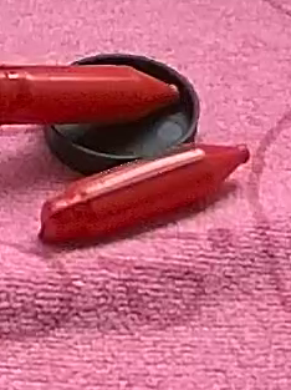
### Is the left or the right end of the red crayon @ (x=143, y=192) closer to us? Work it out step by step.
Ends: right (x=248, y=153); left (x=38, y=229)
Axis, left to right (right, down, forward): (0.86, -0.31, 0.41)
Result: the left end

